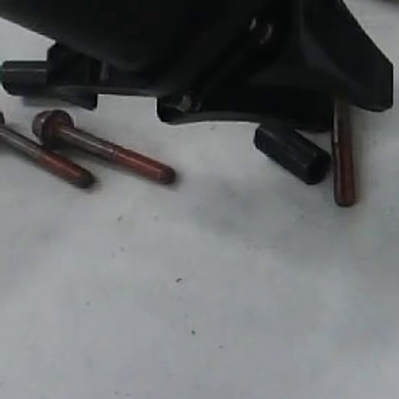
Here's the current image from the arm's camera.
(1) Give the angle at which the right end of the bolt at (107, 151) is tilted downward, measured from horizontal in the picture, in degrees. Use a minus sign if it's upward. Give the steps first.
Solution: Ends: right (175, 179); left (33, 120)
Result: 23
